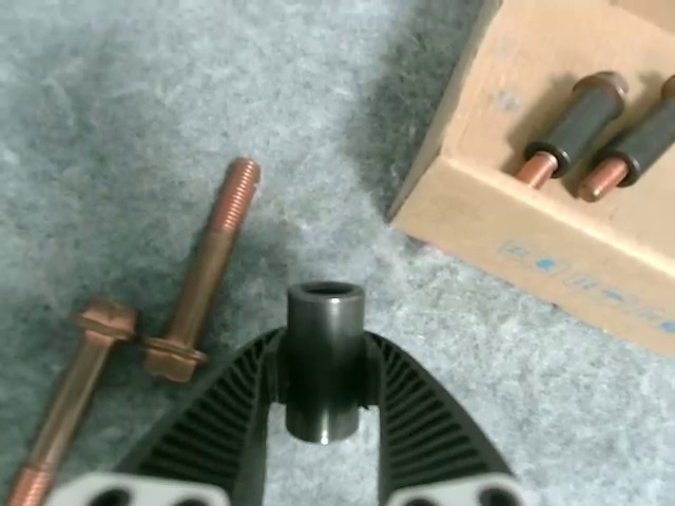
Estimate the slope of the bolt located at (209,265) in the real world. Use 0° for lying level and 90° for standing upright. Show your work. Ends: upper (248,158); lower (167,379)
Axis, lower to upper (right, down, forward): [0.23, -0.90, 0.37]
Up: [0.13, -0.27, -0.95]
Result: 4°
